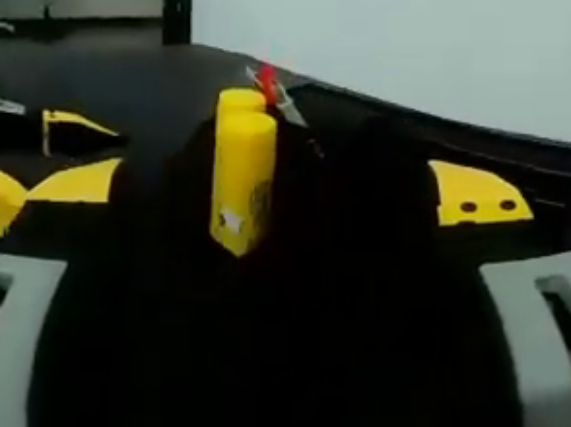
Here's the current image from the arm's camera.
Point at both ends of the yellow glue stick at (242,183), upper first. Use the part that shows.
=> (251,111) and (234,255)
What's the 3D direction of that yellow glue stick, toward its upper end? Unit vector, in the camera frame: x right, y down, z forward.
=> [0.13, -0.81, -0.57]
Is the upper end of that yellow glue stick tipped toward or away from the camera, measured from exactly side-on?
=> Toward.
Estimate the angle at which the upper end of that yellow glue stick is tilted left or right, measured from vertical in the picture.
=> Right by 7°.
